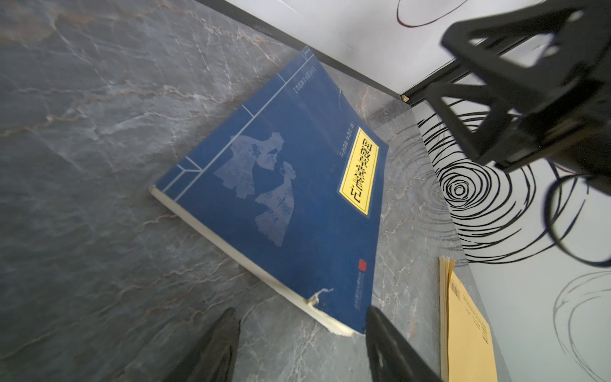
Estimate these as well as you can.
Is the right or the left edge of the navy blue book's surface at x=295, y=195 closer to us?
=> the left edge
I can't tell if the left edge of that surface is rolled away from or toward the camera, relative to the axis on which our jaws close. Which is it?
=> toward the camera
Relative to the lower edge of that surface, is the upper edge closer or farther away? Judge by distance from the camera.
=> farther away
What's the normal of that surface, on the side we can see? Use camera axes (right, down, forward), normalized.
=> (0.63, -0.33, -0.70)
